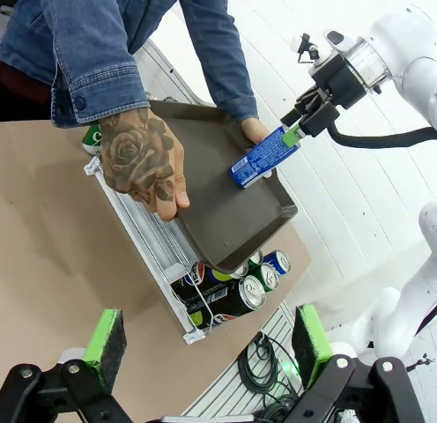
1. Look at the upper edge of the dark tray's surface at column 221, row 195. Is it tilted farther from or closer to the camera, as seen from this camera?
farther
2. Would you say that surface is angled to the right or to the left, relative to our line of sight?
right
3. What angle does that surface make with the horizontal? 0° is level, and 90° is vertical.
1 deg
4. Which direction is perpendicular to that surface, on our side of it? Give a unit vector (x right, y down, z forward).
x=0.71, y=-0.49, z=-0.52
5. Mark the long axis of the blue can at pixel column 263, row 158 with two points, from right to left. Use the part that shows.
column 292, row 136 and column 234, row 180
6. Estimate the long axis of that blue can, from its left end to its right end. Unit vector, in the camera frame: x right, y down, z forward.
x=0.72, y=-0.50, z=-0.48
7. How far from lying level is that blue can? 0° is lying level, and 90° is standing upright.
87 deg
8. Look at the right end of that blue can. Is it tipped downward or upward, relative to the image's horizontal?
up
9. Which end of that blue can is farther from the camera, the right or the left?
left
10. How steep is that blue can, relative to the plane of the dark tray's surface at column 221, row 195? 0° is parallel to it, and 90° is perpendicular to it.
88 deg
